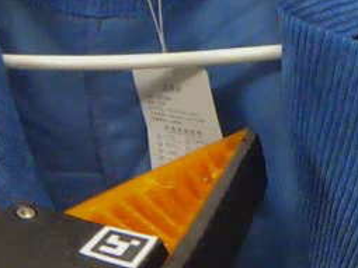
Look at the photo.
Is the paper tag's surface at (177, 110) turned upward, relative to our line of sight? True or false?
false
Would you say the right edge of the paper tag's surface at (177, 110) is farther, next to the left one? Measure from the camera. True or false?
false
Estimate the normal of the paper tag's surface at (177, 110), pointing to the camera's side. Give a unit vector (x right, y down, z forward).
x=-0.32, y=0.44, z=-0.84
